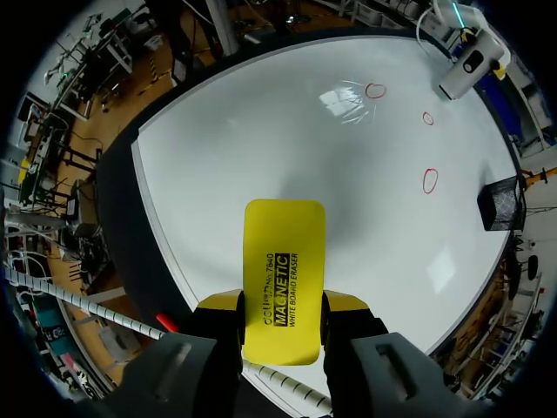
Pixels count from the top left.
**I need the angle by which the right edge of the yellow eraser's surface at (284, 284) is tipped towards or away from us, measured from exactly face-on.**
0 deg

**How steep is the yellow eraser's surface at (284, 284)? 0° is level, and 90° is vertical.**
4 deg

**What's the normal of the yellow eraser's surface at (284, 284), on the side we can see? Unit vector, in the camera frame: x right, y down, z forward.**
x=-0.04, y=-0.19, z=-0.98

